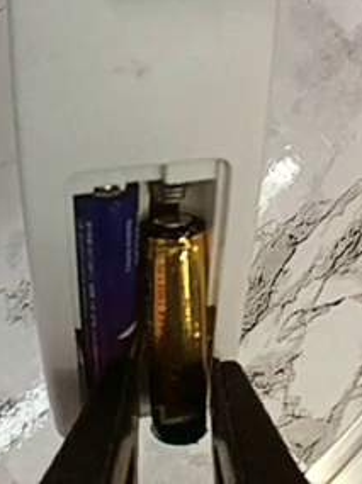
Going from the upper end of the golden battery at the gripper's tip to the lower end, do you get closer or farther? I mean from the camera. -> farther
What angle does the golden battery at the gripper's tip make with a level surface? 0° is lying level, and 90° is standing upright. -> 16°
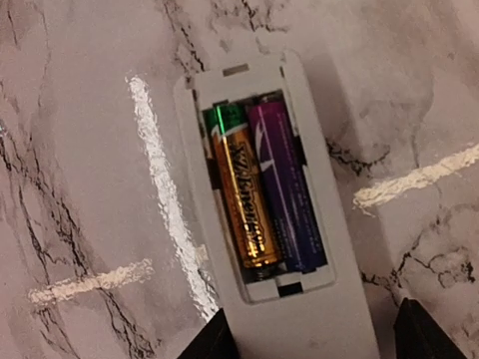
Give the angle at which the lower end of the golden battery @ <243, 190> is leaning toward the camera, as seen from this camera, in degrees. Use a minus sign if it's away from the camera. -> 5
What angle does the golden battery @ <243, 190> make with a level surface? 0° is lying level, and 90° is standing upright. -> 1°
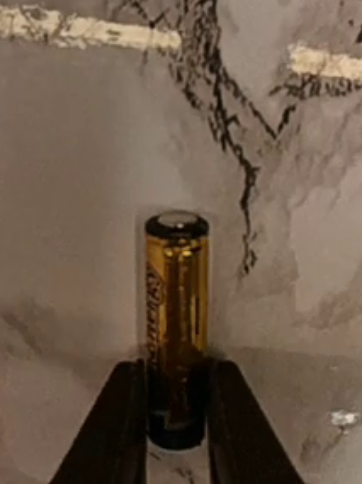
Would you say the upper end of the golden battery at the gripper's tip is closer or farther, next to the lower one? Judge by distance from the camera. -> closer
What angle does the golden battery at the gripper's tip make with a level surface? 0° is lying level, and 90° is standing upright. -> 2°
